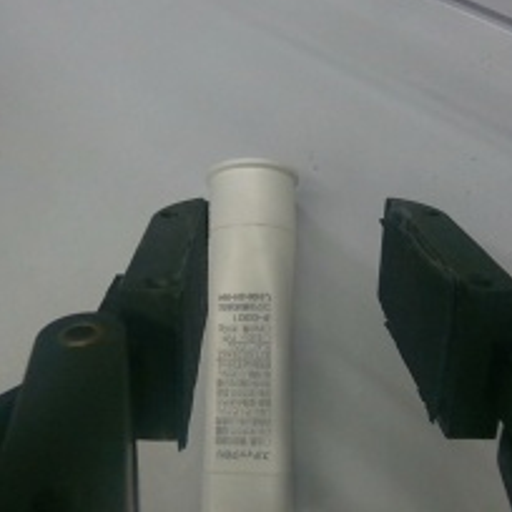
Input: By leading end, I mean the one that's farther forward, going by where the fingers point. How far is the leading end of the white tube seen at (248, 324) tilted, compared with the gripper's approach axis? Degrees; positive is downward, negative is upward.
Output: -57
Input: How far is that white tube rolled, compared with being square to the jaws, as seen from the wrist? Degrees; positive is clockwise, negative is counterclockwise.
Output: 0
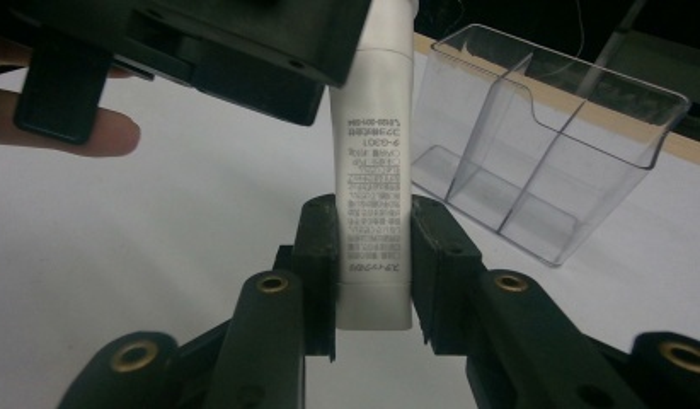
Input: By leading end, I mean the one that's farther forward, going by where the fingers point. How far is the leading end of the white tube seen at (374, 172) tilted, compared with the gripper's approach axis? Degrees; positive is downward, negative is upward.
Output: -72
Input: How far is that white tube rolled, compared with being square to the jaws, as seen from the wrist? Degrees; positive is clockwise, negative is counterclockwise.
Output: 2
